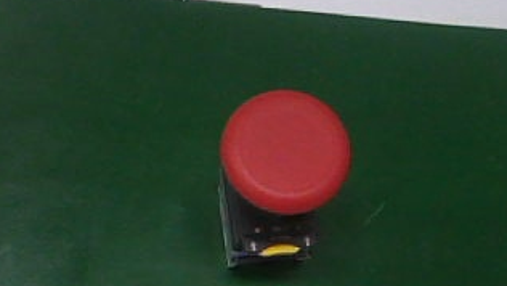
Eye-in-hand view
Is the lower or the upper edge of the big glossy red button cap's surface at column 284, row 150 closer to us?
lower
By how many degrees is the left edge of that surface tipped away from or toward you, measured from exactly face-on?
8° toward
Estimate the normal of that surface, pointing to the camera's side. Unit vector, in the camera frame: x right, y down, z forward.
x=0.09, y=-0.38, z=-0.92
